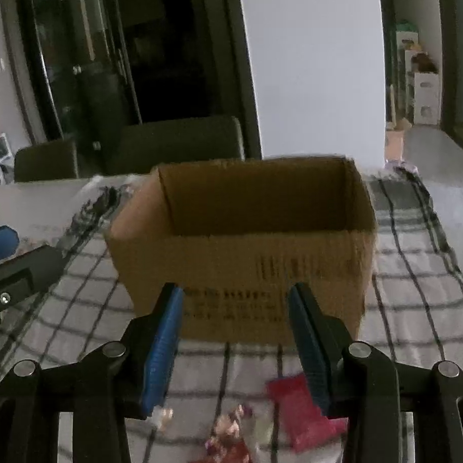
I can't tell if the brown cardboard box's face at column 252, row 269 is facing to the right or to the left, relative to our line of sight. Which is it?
left
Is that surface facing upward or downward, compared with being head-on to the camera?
down
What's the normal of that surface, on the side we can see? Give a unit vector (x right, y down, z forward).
(-0.18, 0.61, -0.78)
